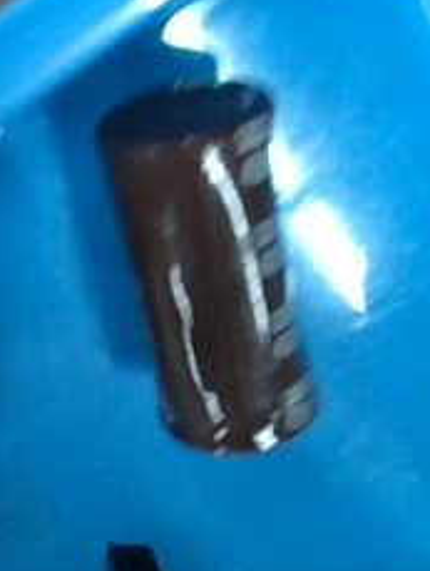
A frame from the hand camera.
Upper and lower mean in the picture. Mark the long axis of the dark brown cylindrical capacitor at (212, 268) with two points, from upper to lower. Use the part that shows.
(175, 87) and (249, 453)

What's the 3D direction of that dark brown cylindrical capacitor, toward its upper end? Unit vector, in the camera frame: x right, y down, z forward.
x=-0.16, y=-0.85, z=-0.51

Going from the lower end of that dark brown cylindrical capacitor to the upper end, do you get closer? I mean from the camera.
Yes

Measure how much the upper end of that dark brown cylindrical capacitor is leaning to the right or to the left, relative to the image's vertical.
Left by 11 degrees

